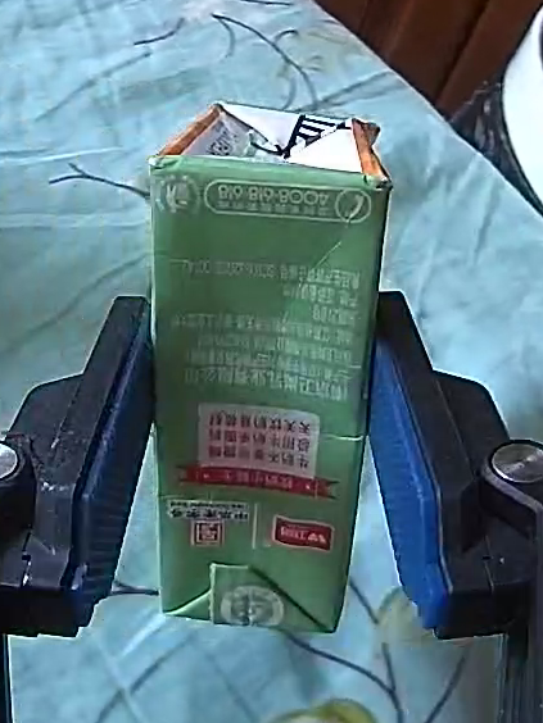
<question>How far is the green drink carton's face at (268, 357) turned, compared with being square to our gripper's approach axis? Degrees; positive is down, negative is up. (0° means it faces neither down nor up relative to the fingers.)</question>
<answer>-4</answer>
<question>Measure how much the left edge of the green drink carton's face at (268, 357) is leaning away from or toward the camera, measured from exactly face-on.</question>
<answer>3 deg away</answer>
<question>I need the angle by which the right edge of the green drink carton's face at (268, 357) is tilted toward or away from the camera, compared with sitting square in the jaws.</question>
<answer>5 deg toward</answer>
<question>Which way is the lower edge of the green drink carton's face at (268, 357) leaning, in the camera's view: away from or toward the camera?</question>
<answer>away</answer>
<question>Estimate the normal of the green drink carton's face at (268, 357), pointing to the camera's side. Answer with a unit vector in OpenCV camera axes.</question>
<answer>[-0.05, 0.48, -0.88]</answer>
